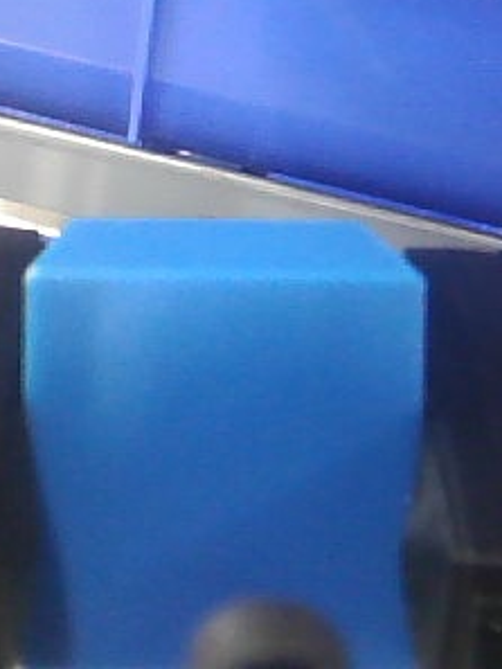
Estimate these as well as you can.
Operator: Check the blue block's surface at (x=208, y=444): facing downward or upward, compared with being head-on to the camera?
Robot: Down
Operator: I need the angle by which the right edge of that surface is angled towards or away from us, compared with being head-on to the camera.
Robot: Away by 2°
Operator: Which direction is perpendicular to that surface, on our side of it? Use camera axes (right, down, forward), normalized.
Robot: x=0.07, y=0.25, z=-0.96
